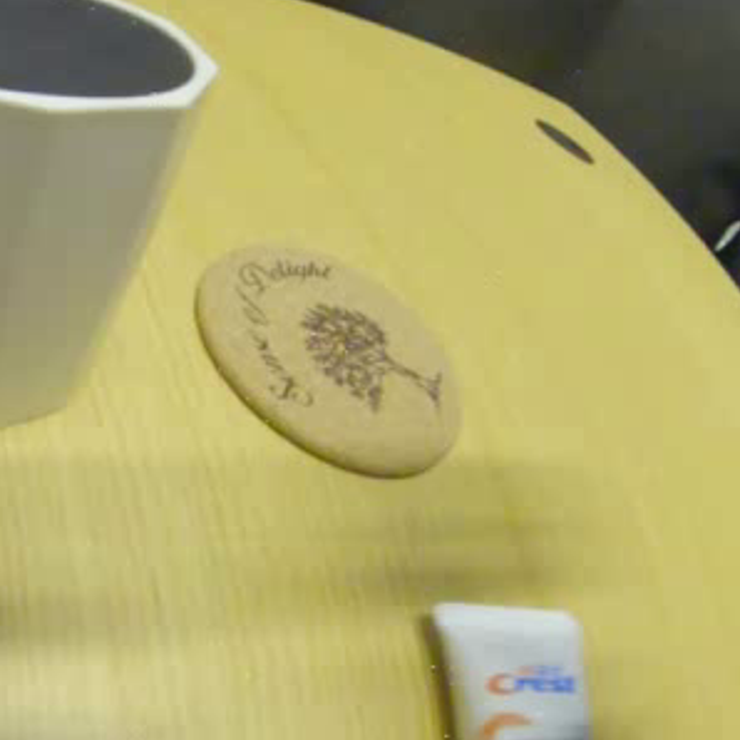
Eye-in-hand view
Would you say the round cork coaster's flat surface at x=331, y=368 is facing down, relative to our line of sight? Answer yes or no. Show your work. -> Normal (right, down, forward): [0.52, -0.60, -0.61]
Result: no
